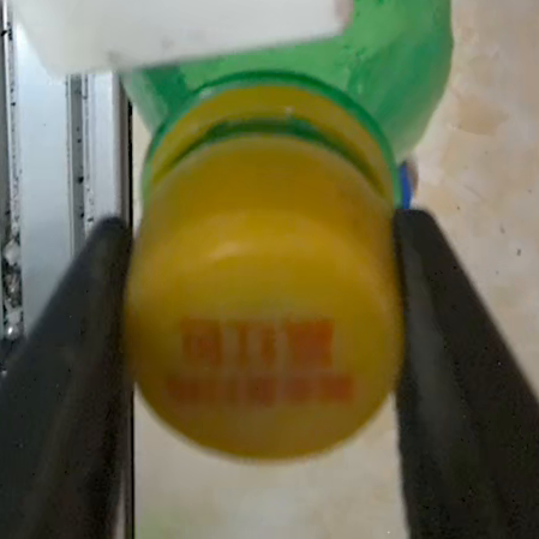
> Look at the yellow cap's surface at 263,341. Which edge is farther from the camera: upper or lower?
Lower.
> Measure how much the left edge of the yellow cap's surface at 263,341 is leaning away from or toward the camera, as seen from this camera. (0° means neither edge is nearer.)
Away by 3°.
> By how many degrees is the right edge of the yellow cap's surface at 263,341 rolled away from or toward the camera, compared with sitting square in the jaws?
Toward by 1°.
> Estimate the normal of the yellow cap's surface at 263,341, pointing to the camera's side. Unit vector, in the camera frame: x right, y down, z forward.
[-0.03, 0.67, -0.74]
